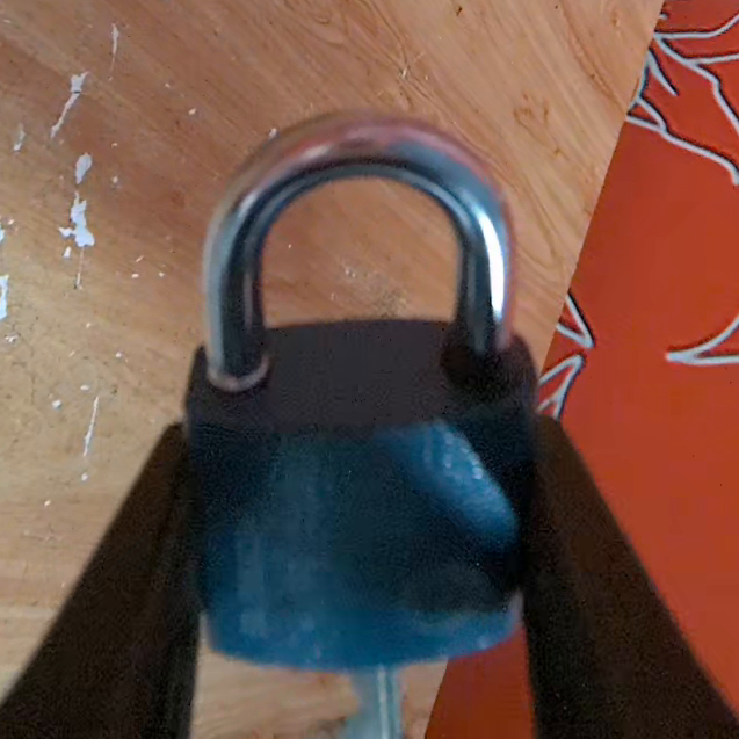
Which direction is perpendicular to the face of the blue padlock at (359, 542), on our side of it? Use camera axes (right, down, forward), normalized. [-0.02, 0.62, -0.79]
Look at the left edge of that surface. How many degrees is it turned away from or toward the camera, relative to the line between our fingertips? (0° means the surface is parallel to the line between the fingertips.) 3 degrees away
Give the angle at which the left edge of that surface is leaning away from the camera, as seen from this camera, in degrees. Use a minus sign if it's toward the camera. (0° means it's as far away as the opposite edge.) 3
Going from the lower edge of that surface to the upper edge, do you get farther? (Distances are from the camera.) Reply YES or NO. NO
